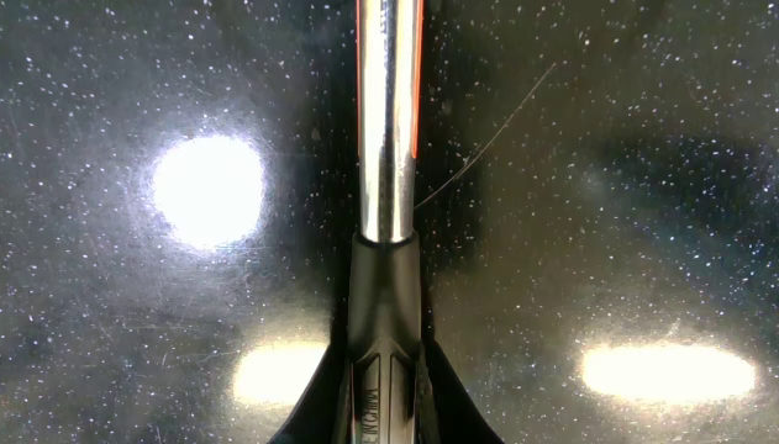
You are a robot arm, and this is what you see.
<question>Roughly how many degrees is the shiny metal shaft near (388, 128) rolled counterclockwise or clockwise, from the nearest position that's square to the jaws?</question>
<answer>2° counterclockwise</answer>
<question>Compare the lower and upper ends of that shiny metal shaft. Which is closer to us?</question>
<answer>the upper end</answer>
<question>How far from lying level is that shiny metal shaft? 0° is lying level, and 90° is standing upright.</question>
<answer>1°</answer>
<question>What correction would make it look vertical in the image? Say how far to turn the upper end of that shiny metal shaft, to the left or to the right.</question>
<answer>0°</answer>
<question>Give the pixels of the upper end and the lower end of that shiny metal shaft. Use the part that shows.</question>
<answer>(387, 0) and (388, 242)</answer>
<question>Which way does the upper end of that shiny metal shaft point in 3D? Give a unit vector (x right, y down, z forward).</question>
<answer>(0.00, -0.93, -0.38)</answer>
